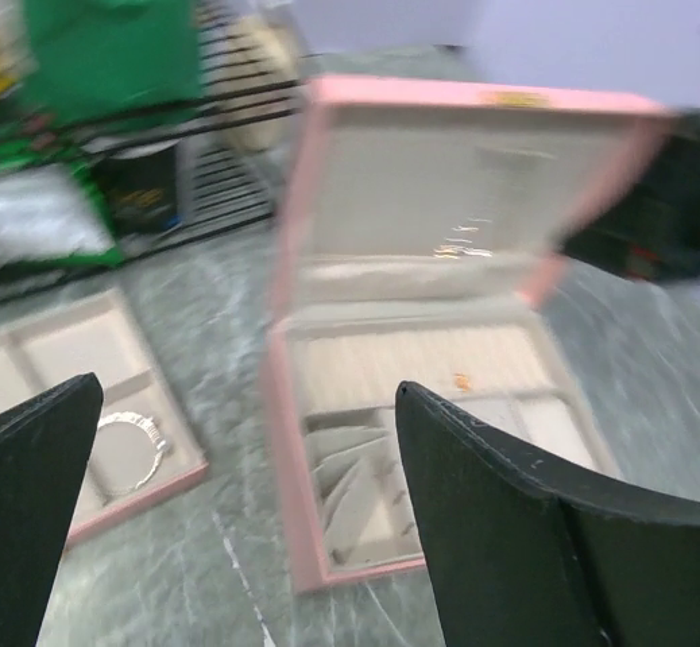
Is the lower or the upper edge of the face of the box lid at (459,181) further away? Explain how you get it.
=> Normal (right, down, forward): x=0.26, y=0.81, z=-0.53
Result: lower
